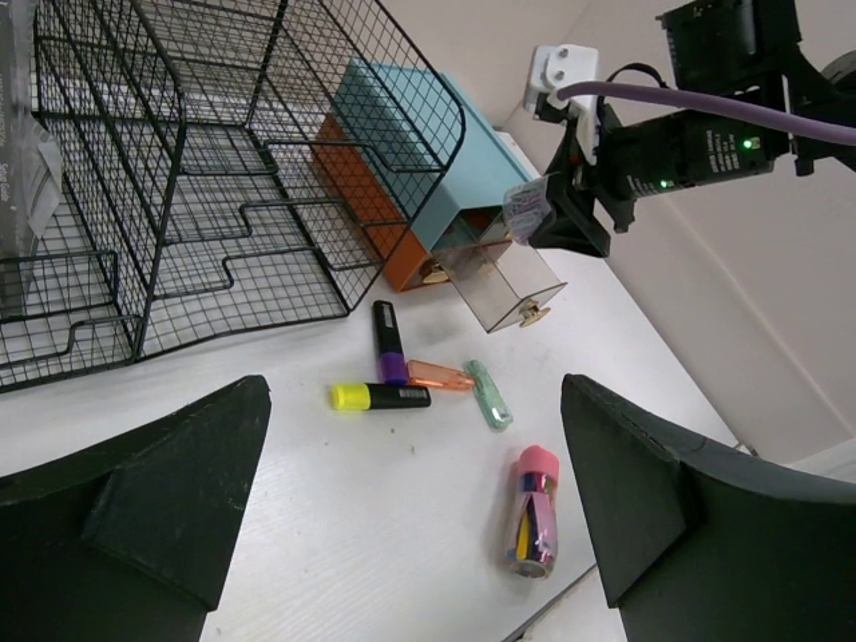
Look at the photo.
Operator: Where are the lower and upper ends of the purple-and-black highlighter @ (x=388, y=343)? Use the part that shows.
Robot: (x=395, y=386) and (x=381, y=300)
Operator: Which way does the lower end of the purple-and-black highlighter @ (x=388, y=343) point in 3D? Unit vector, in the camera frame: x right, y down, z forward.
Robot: (0.18, 0.79, -0.58)
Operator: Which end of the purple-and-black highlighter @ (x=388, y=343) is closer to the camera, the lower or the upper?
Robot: lower
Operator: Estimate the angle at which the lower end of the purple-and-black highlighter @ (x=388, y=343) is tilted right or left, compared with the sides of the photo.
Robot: right by 10 degrees
